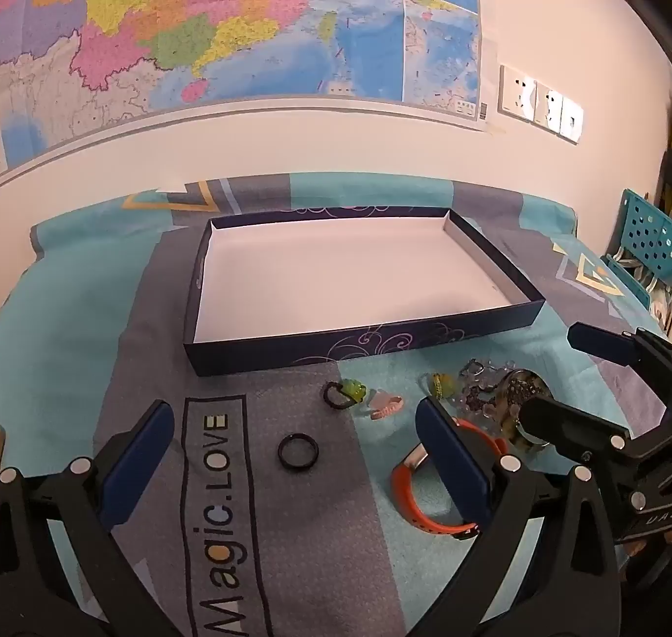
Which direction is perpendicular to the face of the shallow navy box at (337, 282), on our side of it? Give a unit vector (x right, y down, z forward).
[0.09, -0.71, -0.70]

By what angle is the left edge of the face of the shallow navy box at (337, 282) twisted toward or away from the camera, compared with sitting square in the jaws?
2° away.

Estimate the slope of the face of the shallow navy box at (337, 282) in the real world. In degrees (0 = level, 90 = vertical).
1°.

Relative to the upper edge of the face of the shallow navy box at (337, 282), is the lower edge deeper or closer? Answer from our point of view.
Closer.

